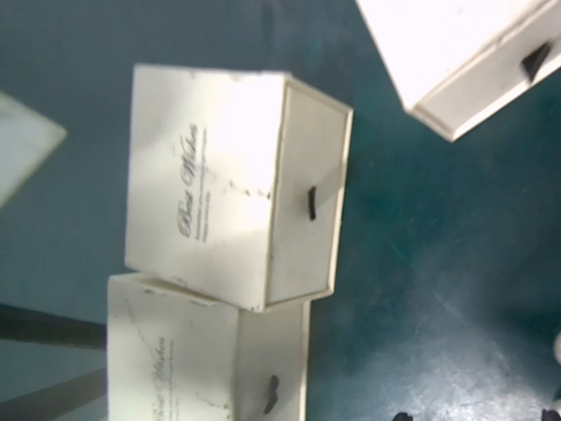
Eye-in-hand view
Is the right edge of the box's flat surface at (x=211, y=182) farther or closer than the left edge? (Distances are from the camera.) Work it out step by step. Normal (right, down, forward): x=-0.71, y=-0.02, z=-0.70
Result: closer
